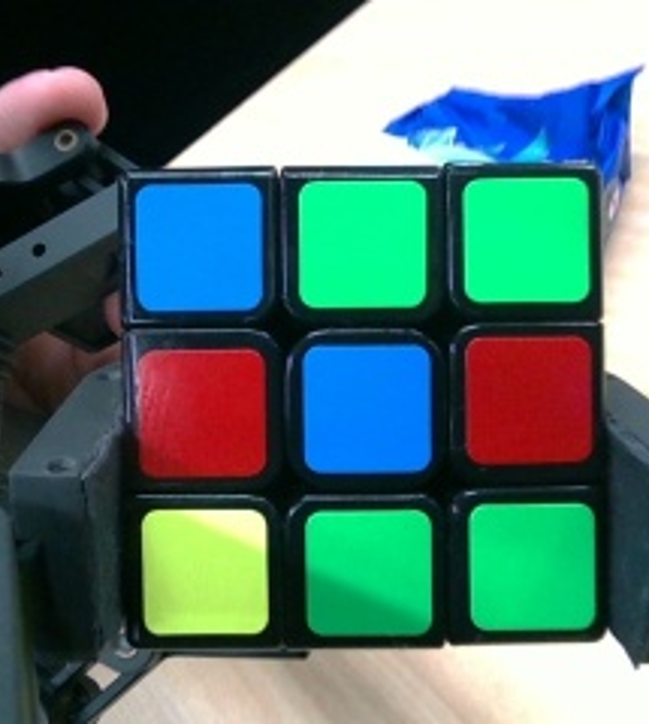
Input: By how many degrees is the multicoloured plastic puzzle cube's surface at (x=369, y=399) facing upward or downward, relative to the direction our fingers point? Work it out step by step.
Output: Normal (right, down, forward): x=0.07, y=0.06, z=-1.00
Fingers: x=-0.05, y=-0.31, z=0.95
Result: upward by 15 degrees
